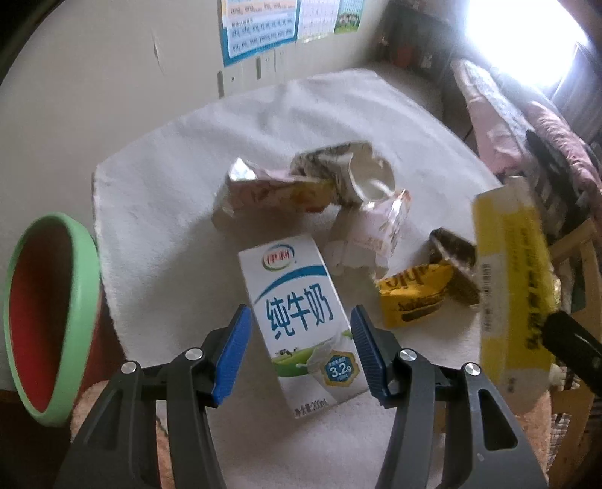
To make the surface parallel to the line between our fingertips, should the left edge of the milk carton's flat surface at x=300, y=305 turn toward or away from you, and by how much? turn it 1 degree toward me
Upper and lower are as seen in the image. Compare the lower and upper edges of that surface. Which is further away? upper
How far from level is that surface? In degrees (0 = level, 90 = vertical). 6 degrees
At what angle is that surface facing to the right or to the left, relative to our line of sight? 0 degrees
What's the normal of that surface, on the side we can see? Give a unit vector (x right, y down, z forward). [0.00, -0.40, -0.92]
